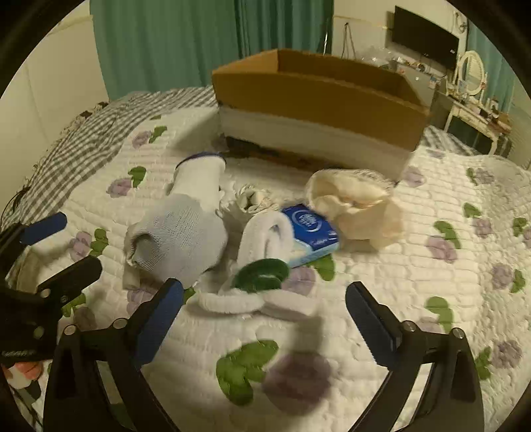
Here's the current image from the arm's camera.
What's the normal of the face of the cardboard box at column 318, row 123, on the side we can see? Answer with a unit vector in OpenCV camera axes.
[-0.39, 0.75, -0.53]
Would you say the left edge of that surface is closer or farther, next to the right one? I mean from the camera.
Farther
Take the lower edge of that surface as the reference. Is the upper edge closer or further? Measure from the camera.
Closer
